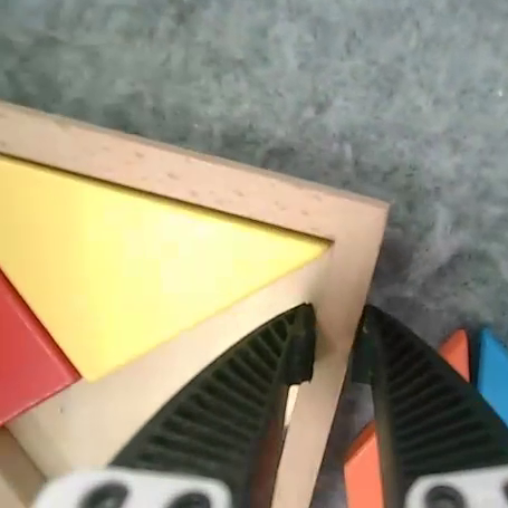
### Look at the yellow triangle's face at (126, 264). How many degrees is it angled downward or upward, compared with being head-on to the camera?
17 deg downward.

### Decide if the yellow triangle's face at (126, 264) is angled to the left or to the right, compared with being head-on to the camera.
To the left.

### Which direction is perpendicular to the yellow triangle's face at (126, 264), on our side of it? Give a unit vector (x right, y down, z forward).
(-0.24, 0.25, -0.94)

